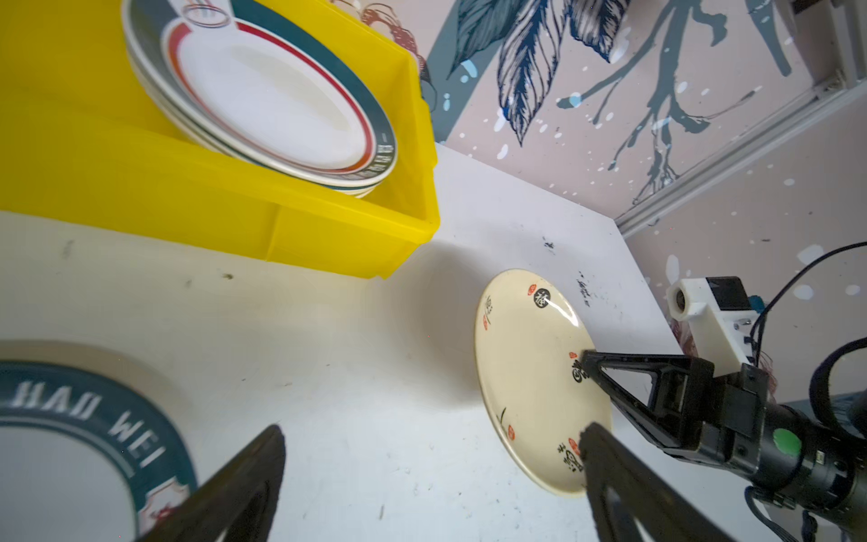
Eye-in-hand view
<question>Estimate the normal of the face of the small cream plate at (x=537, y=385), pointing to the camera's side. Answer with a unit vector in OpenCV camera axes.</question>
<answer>x=0.58, y=-0.39, z=-0.71</answer>
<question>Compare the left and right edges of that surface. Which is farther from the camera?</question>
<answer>Right</answer>
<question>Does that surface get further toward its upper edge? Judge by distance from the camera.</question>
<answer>Yes</answer>
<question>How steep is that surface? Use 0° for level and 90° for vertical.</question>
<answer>6 degrees</answer>
